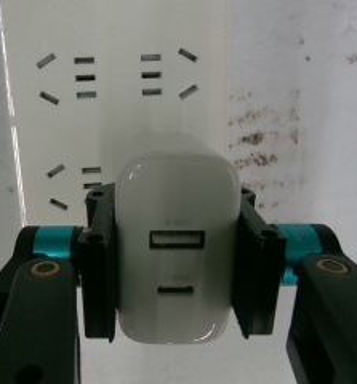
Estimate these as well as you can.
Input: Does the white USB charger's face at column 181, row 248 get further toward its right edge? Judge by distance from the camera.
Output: yes
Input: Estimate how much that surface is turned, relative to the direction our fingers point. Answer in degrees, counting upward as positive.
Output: 4
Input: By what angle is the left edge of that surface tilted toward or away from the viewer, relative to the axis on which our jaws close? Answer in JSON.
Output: {"direction": "toward", "degrees": 1}
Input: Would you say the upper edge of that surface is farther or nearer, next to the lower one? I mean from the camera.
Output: nearer
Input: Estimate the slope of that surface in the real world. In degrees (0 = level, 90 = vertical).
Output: 3 degrees
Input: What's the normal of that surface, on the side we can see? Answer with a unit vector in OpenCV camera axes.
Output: x=0.16, y=0.24, z=-0.96
